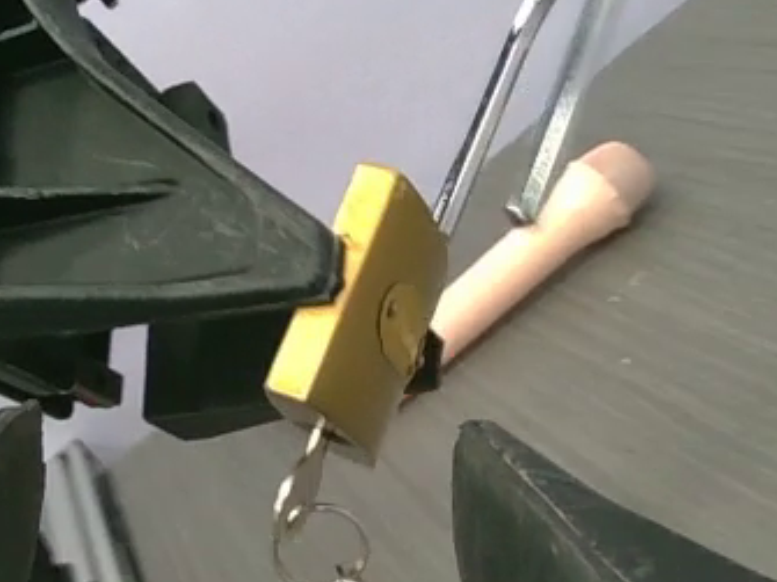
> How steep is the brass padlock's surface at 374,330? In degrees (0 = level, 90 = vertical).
74 deg.
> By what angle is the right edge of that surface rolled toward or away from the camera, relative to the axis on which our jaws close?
Away from the camera by 48 deg.
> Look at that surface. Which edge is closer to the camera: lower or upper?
The upper edge.
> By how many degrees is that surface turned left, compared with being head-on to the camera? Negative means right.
-56
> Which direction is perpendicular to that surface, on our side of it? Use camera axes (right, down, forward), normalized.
(0.82, 0.14, -0.55)
